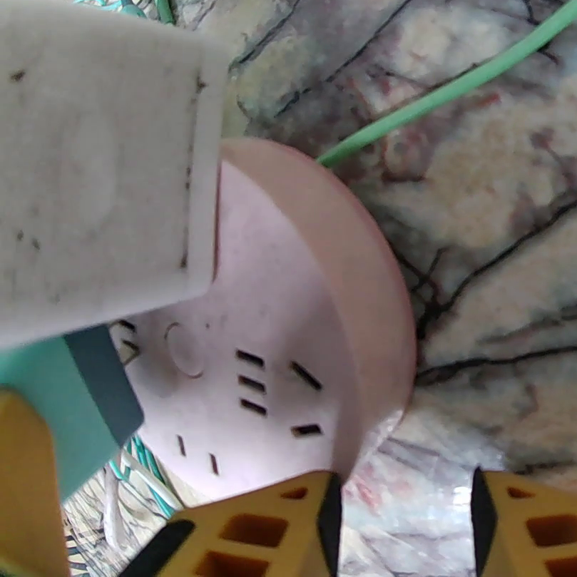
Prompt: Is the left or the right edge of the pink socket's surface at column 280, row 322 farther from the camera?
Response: The left edge.

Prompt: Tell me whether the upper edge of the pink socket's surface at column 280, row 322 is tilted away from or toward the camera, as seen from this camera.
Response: Toward.

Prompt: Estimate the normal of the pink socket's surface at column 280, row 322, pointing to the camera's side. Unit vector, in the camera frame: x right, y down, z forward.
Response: x=-0.58, y=0.24, z=-0.78

